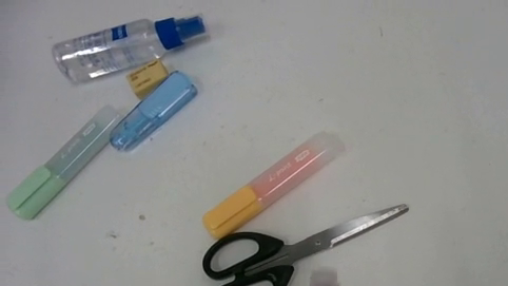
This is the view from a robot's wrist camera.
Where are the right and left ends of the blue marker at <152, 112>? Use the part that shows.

<189, 79> and <114, 147>

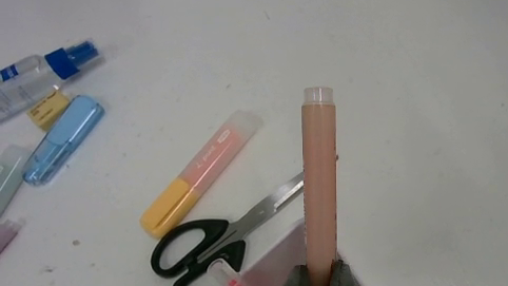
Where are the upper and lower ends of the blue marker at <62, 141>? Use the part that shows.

<93, 100> and <29, 183>

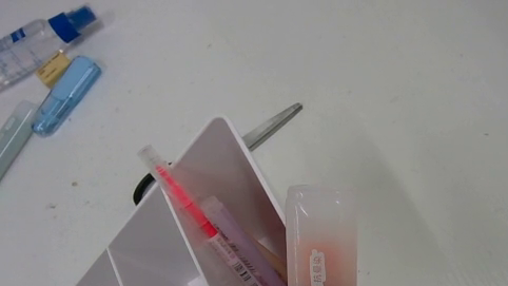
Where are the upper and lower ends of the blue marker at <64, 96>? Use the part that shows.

<91, 60> and <37, 134>

